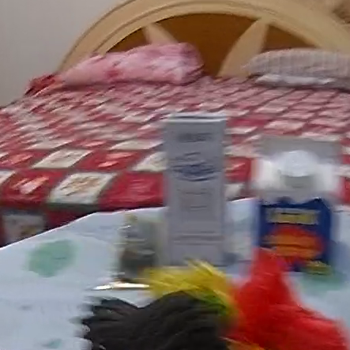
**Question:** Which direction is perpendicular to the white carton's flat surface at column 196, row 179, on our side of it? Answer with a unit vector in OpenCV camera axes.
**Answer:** [-0.08, 0.27, -0.96]

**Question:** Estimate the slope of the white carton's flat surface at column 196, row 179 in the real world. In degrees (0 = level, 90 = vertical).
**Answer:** 89 degrees.

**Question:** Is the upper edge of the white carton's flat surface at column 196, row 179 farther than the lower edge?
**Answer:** No.

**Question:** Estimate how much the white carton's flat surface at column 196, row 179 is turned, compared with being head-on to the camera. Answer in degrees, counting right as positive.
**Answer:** -2

